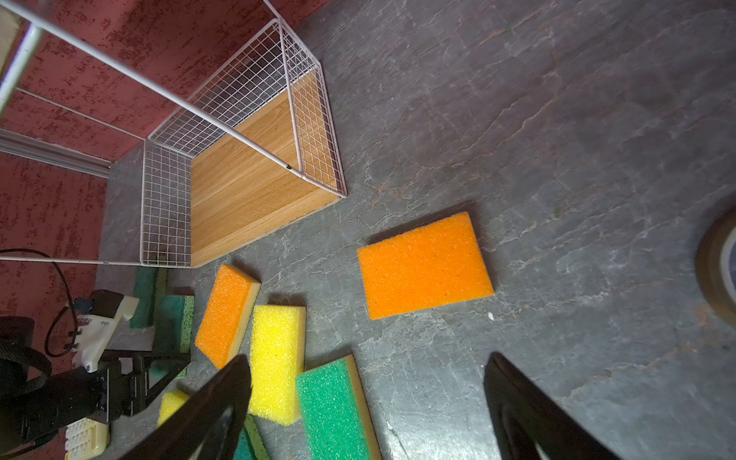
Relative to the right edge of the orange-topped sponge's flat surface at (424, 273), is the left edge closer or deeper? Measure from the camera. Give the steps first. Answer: Normal (right, down, forward): [-0.46, -0.14, -0.88]
Result: Deeper.
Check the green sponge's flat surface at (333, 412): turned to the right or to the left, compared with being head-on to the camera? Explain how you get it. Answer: Normal (right, down, forward): [-0.44, -0.15, -0.89]
Result: To the left.
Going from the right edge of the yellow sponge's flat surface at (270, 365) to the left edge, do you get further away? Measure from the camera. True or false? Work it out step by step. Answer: Normal (right, down, forward): [-0.44, -0.16, -0.89]
Result: True.
